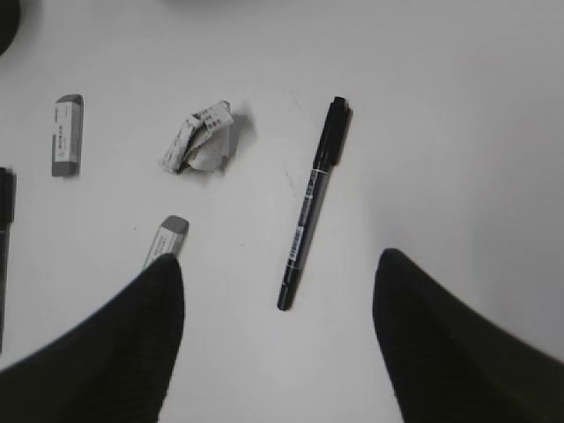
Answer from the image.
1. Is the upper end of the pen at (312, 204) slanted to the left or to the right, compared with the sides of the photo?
To the right
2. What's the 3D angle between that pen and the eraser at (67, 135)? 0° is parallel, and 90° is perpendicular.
16 degrees
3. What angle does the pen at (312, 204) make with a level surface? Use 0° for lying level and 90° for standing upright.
1 degree
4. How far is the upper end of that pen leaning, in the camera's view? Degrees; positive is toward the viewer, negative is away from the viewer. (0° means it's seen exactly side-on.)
-2
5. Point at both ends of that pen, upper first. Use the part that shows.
(343, 98) and (282, 310)
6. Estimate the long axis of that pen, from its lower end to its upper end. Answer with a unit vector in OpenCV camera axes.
(0.28, -0.96, 0.00)
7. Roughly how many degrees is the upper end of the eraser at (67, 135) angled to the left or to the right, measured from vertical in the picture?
4 degrees to the right
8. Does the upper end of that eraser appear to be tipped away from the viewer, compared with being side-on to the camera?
Yes
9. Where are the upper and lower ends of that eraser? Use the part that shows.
(70, 93) and (64, 177)
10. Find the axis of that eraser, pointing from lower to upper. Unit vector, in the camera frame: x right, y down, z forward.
(0.01, -1.00, 0.08)
